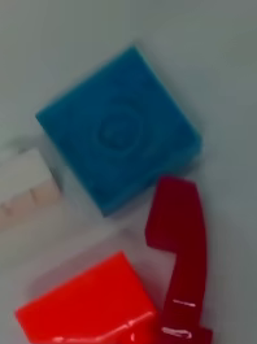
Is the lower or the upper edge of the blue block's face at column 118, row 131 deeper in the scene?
Upper
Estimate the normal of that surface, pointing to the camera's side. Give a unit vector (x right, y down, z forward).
(-0.07, -0.30, -0.95)
